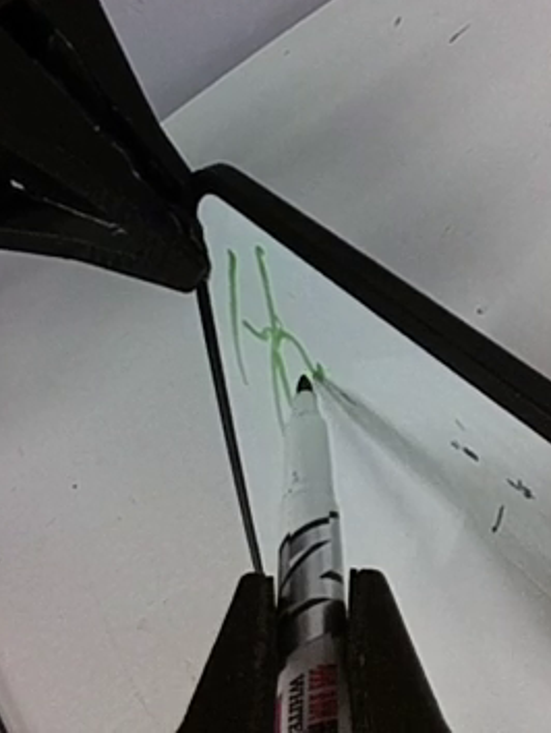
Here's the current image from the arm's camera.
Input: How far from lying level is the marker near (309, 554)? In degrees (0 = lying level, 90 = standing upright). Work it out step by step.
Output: Ends: upper (305, 375); lower (313, 732)
Axis, lower to upper (right, down, forward): x=0.03, y=-0.49, z=0.87
Up: x=-0.36, y=-0.52, z=-0.78
Result: 26°
